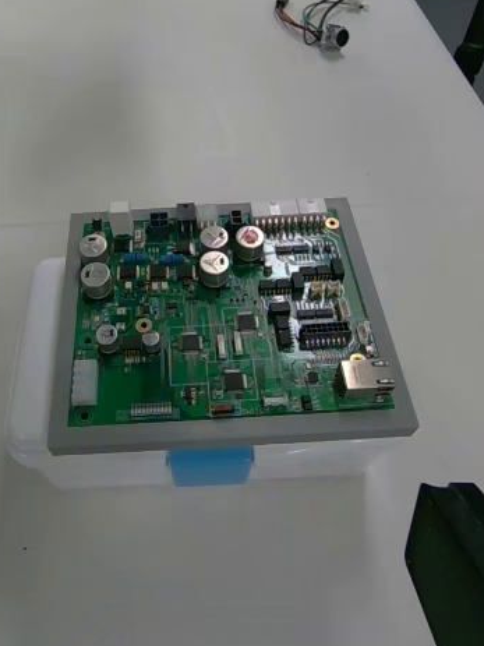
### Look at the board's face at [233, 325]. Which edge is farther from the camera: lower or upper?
the upper edge

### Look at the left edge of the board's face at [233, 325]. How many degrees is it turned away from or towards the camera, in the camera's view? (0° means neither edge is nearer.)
2° towards the camera

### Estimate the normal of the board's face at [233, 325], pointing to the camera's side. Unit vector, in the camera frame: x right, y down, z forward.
(0.04, -0.49, -0.87)

